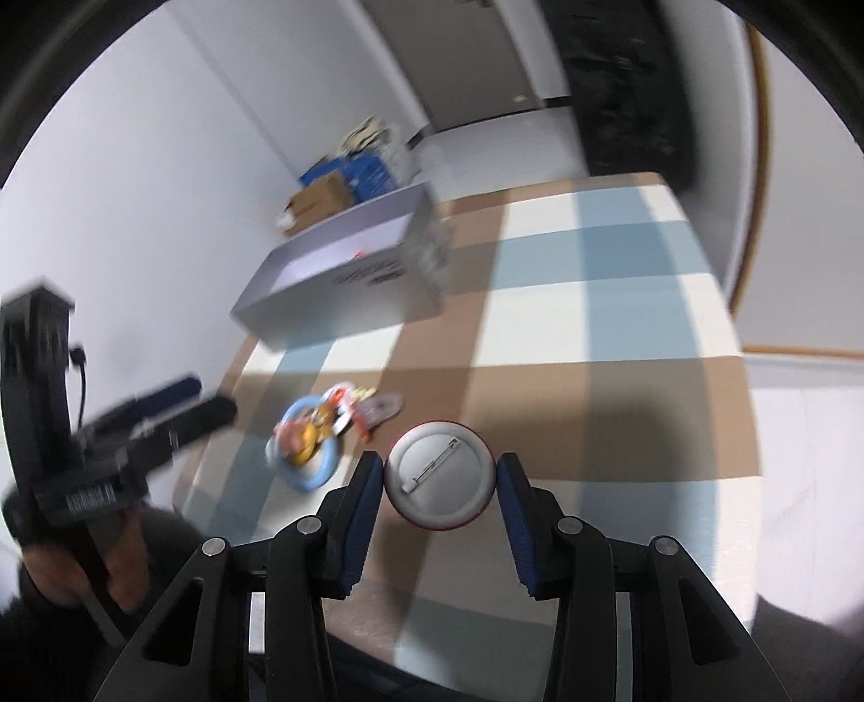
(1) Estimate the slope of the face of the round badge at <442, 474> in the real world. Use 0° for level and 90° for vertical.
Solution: 21 degrees
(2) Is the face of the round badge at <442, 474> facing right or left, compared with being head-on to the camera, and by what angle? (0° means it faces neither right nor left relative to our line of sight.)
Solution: 6 degrees left
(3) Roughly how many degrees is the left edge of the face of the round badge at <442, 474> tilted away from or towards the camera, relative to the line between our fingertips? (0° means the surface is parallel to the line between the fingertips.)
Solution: 6 degrees away
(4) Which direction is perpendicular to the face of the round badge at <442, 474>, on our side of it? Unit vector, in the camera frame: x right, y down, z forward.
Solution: (-0.13, -0.47, -0.87)
